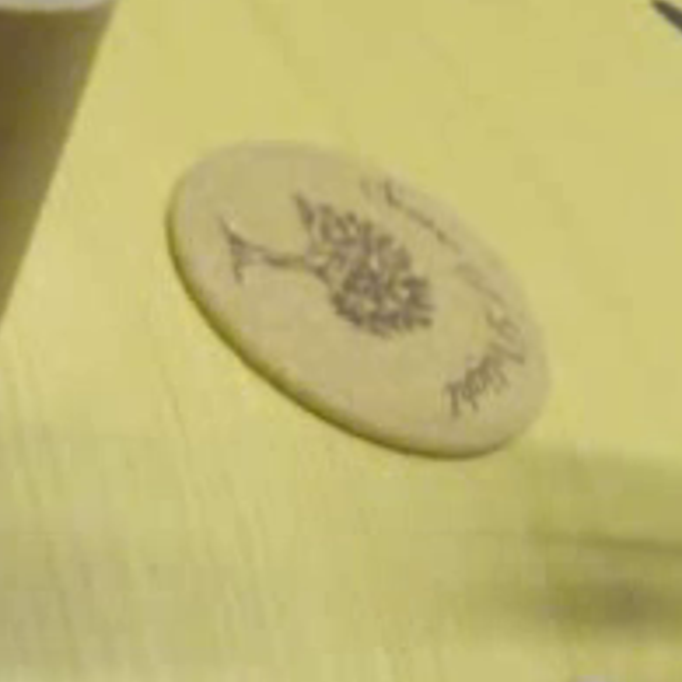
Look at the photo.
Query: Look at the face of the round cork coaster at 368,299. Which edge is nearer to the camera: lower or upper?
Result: lower
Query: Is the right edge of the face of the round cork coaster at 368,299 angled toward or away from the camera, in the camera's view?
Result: away
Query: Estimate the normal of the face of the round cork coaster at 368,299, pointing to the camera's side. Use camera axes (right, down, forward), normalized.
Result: (0.50, -0.59, -0.64)
